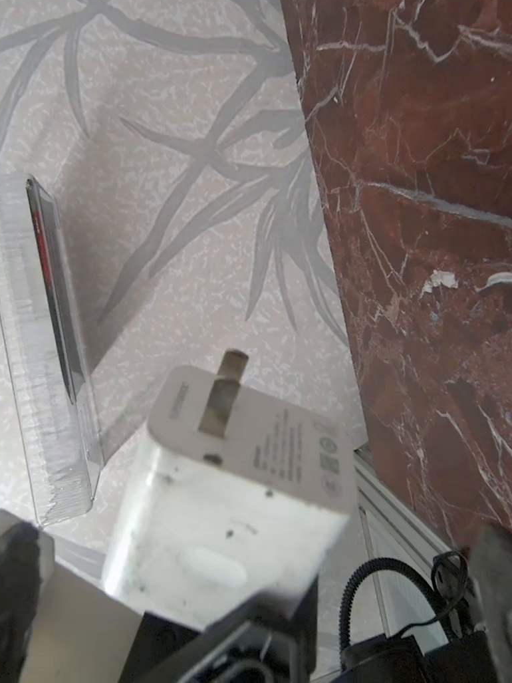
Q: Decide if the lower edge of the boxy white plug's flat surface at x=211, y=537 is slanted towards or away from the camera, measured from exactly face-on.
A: away
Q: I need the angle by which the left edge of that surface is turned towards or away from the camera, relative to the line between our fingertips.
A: 9° away
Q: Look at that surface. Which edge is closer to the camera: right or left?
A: right
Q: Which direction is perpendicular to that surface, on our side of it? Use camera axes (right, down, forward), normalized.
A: [-0.14, 0.49, -0.86]
